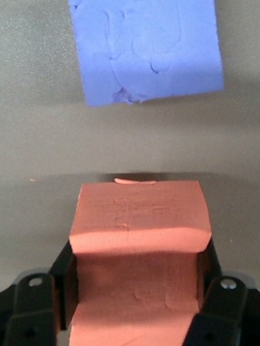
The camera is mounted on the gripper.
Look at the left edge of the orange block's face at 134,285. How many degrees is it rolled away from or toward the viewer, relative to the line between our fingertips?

4° toward the viewer

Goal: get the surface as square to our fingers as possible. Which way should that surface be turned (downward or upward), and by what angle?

turn it 2° upward

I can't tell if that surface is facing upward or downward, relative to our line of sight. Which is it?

downward

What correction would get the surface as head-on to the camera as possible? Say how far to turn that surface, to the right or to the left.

0°

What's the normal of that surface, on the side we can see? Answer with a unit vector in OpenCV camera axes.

[-0.02, 0.23, -0.97]

